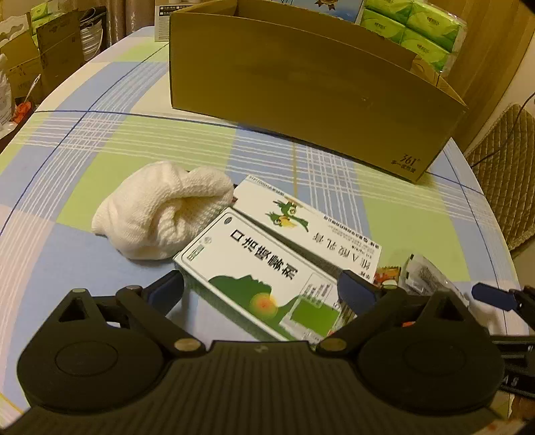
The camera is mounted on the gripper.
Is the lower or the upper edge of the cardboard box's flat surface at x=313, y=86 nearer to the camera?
upper

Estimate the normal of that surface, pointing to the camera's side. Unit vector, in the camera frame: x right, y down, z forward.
[-0.22, 0.80, -0.56]

